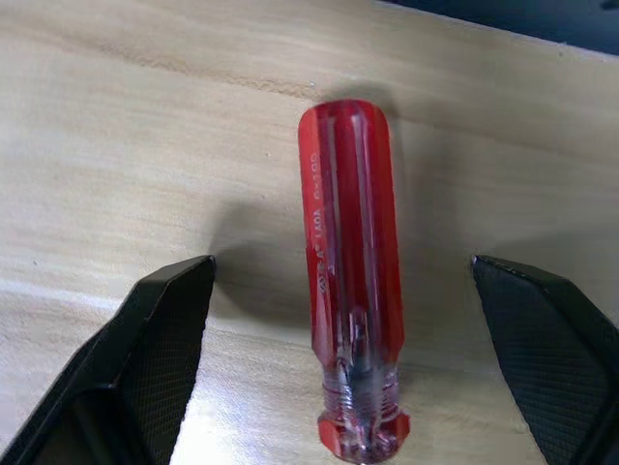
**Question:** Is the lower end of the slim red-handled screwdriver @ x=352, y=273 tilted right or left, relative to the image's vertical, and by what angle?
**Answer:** Right by 4°

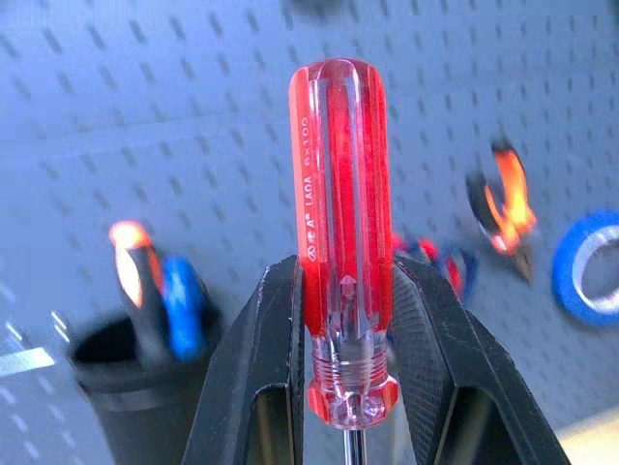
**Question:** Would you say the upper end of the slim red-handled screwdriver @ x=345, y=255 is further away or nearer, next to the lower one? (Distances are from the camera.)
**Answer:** Nearer

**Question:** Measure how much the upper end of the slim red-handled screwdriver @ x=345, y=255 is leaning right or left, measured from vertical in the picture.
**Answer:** Left by 2°

